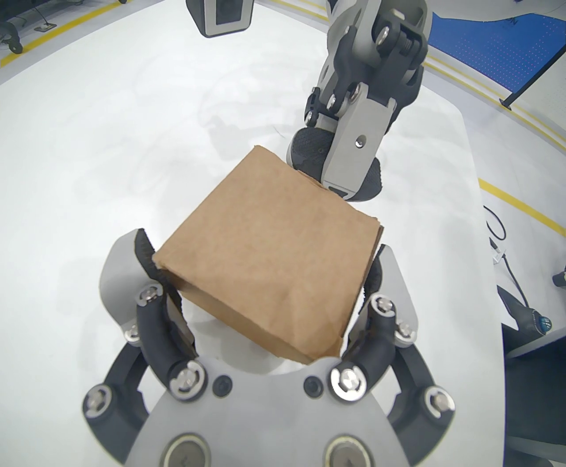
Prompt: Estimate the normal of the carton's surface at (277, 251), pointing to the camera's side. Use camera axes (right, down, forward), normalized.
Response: [0.30, -0.47, -0.83]

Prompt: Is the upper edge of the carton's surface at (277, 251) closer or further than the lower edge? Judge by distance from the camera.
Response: Further

